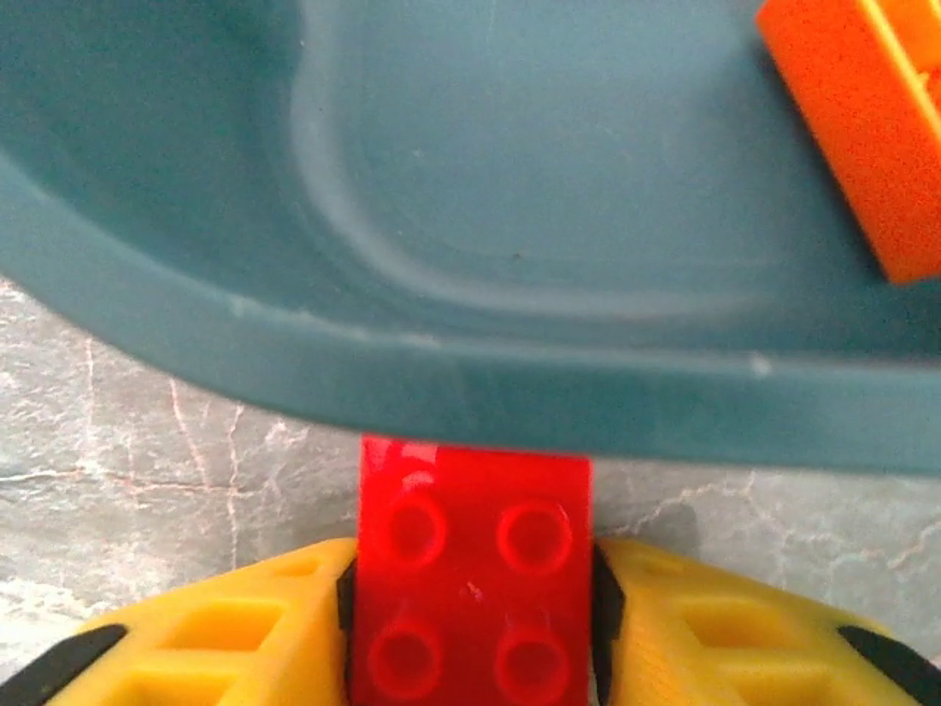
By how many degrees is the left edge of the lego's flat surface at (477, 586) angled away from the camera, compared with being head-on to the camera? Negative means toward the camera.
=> -1
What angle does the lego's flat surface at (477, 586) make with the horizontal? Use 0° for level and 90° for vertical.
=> 5 degrees
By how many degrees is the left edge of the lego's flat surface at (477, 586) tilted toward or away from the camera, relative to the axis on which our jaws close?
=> 1 degree toward the camera
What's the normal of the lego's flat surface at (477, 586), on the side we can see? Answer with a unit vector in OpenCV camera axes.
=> (0.01, -0.06, -1.00)
